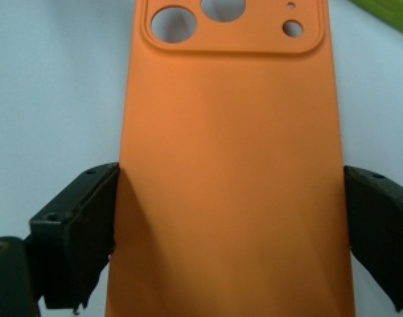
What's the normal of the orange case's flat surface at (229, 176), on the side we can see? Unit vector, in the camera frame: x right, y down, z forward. x=-0.02, y=-0.24, z=-0.97
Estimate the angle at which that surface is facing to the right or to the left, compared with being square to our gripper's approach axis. 2 degrees to the left
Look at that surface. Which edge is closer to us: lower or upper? the lower edge
